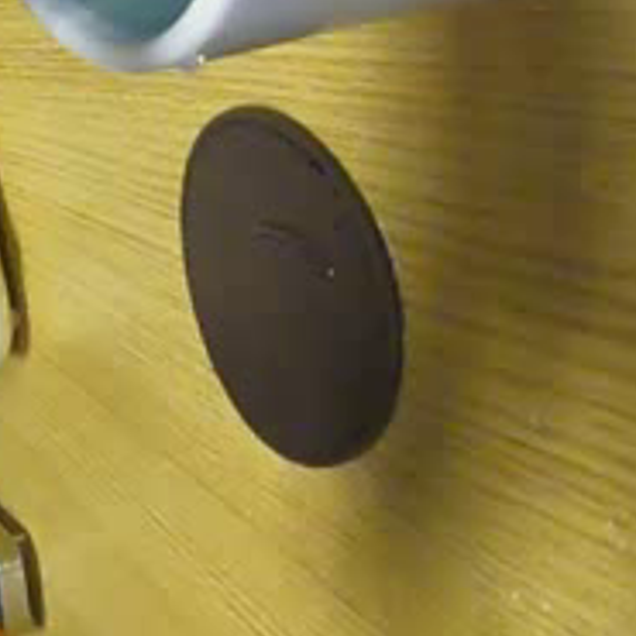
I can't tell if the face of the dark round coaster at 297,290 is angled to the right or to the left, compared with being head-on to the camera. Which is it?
Left
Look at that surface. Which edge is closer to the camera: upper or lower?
Upper
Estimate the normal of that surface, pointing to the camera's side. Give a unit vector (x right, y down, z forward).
(-0.80, 0.30, -0.53)
